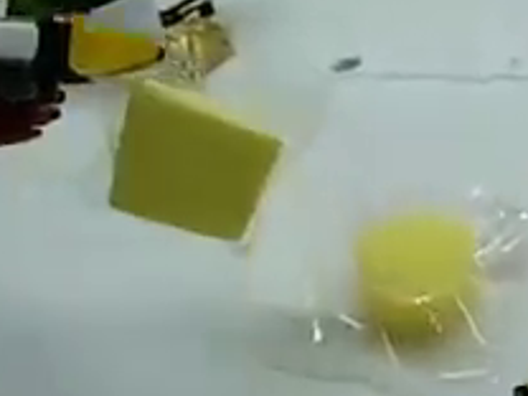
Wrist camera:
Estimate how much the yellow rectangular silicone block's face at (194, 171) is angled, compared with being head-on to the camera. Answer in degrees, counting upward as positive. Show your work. Normal (right, down, forward): [0.04, 0.26, -0.96]
Result: -12
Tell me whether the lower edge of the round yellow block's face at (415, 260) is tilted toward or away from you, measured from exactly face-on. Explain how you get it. Normal (right, down, forward): [-0.32, -0.72, -0.61]
Result: Toward
